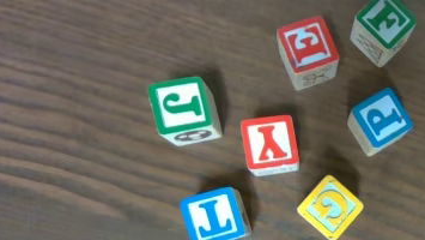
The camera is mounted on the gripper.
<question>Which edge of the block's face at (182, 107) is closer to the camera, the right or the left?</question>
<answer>The right edge.</answer>
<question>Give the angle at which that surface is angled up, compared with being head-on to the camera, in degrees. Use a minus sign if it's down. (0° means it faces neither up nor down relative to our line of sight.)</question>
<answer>16</answer>
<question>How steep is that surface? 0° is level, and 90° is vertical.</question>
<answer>0°.</answer>
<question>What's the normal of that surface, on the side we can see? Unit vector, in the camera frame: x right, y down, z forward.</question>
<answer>x=-0.20, y=-0.25, z=-0.95</answer>
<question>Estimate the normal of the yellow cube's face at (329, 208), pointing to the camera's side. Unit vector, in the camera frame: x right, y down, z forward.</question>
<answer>x=-0.19, y=-0.24, z=-0.95</answer>
